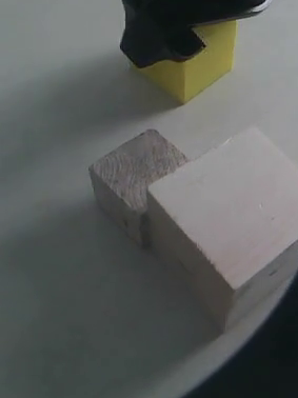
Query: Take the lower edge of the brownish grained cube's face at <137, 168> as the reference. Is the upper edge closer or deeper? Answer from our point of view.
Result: deeper
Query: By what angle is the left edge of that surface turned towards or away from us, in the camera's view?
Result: away by 6°
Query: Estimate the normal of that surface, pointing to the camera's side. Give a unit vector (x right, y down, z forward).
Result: [-0.08, -0.49, -0.87]
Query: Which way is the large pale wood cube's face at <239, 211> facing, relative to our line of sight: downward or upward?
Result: up
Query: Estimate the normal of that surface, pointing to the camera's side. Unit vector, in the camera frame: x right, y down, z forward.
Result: [-0.03, -0.50, -0.87]
